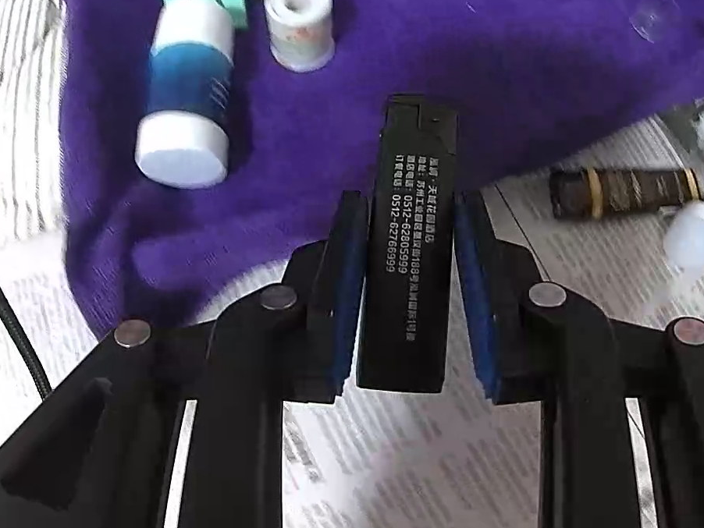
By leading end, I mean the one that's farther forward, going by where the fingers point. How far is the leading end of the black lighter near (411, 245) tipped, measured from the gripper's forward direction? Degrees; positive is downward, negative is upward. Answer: -40
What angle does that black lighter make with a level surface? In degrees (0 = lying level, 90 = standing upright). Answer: 1°
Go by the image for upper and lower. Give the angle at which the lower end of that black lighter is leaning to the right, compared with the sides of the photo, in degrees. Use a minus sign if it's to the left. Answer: -4
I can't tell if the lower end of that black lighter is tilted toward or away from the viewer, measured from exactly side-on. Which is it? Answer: toward
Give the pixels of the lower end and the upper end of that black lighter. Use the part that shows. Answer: (401, 392) and (420, 95)
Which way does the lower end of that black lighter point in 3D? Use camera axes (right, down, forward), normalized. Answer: x=-0.11, y=0.97, z=-0.22
